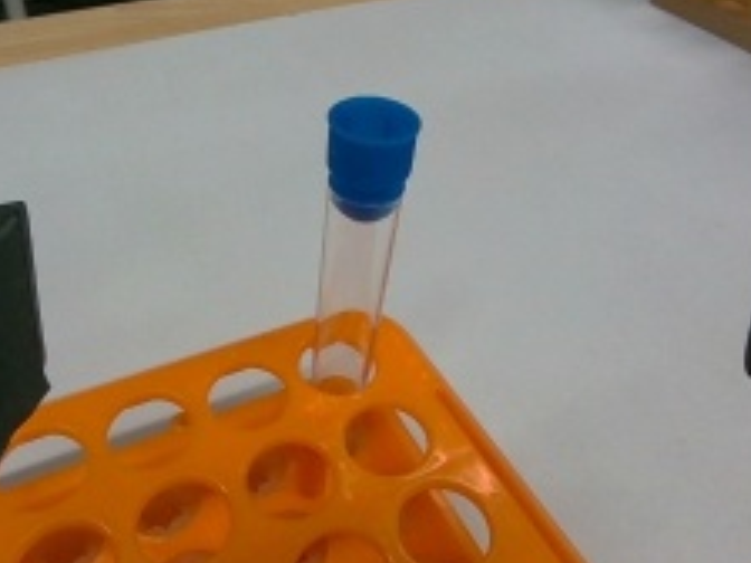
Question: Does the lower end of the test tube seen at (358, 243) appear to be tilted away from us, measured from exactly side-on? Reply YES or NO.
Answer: YES

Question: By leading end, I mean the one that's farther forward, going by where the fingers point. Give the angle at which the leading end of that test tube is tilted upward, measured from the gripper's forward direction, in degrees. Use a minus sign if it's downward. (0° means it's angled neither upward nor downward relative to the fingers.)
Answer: -67

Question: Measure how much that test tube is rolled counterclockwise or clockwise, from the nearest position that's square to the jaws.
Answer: 5 degrees CW

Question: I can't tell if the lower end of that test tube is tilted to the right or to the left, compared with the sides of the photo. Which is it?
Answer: left

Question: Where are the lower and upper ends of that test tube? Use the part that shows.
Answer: (336, 391) and (378, 97)

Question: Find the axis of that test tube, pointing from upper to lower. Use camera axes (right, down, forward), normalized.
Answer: x=-0.12, y=0.69, z=0.71

